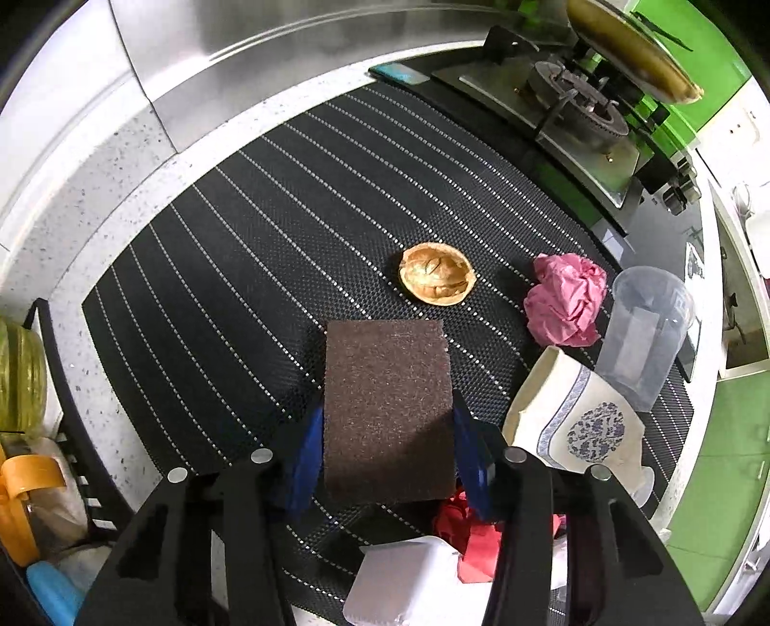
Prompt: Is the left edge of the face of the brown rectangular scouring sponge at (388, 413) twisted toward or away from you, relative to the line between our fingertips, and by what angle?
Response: toward me by 1 degree

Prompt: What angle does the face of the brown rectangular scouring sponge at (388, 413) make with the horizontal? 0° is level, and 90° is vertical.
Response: 8 degrees

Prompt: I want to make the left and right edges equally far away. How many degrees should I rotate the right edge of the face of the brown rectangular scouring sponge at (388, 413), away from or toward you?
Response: turn it toward me by 2 degrees

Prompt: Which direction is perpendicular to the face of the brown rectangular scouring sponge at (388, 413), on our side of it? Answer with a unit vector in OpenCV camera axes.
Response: [0.02, -0.40, -0.92]

